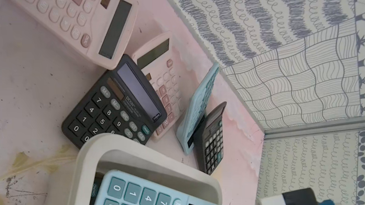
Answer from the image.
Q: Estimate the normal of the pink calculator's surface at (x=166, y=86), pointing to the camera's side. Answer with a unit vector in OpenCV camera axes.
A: x=0.83, y=-0.08, z=-0.55
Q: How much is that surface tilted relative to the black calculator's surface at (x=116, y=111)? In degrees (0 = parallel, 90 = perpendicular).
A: 9°.
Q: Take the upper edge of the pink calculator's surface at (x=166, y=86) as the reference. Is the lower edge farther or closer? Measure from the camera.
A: Closer.
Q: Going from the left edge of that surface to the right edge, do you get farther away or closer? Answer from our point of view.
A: Farther away.
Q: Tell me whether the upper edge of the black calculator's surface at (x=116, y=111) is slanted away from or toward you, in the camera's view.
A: Away from me.
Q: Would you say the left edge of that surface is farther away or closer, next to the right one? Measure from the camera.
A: Closer.
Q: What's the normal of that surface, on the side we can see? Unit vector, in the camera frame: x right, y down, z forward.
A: x=0.73, y=-0.12, z=-0.67
